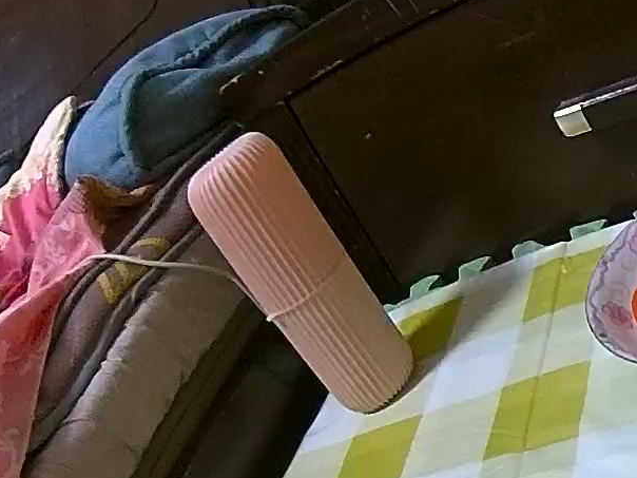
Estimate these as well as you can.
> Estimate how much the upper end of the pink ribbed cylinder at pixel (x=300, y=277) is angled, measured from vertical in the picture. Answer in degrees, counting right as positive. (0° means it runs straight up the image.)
-35
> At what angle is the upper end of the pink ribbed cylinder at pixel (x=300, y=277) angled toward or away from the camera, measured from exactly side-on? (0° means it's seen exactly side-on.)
18° toward
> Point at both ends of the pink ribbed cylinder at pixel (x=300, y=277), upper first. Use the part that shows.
(x=217, y=152) and (x=390, y=400)
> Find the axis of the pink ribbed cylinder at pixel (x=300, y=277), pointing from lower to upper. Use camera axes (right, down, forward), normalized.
(-0.56, -0.78, -0.28)
